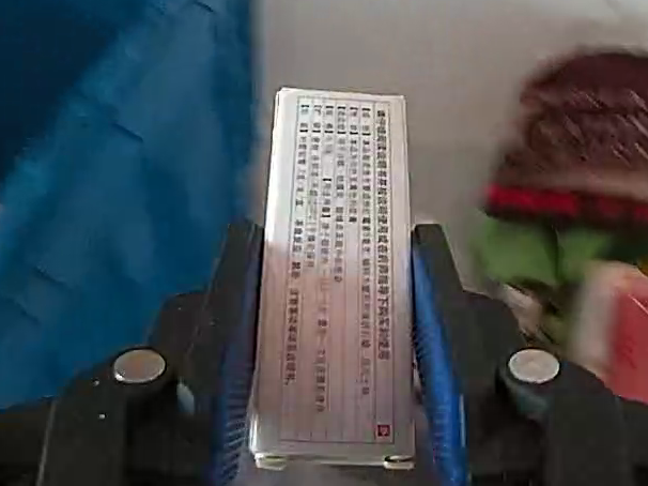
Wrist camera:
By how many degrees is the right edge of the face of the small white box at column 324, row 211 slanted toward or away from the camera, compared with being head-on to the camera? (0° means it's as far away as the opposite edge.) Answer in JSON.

{"direction": "away", "degrees": 3}

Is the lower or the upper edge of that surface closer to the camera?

lower

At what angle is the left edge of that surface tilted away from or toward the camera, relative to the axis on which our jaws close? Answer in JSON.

{"direction": "toward", "degrees": 3}

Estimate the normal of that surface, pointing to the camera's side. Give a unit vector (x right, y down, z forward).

(0.05, -0.39, -0.92)

